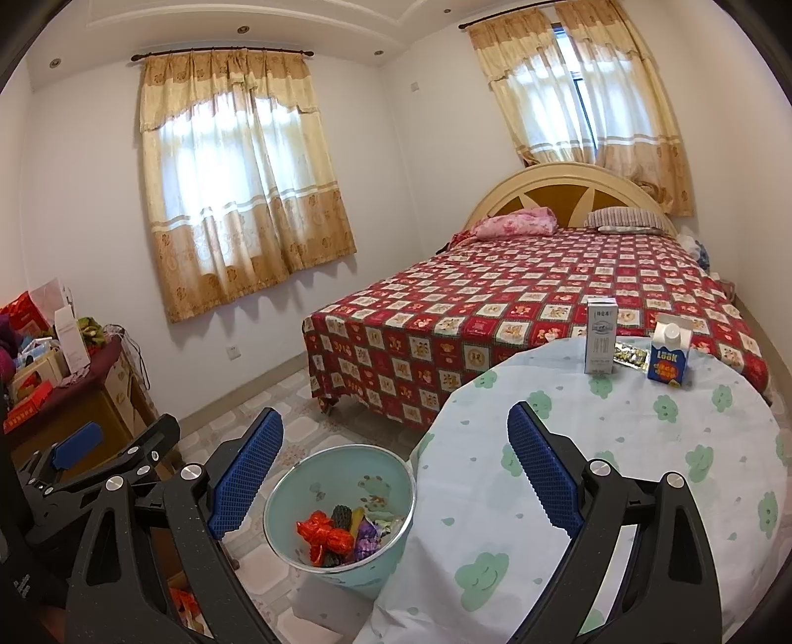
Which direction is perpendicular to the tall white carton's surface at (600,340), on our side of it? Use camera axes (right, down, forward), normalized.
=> (-0.49, 0.39, -0.78)
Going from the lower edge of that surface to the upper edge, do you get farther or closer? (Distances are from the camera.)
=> closer
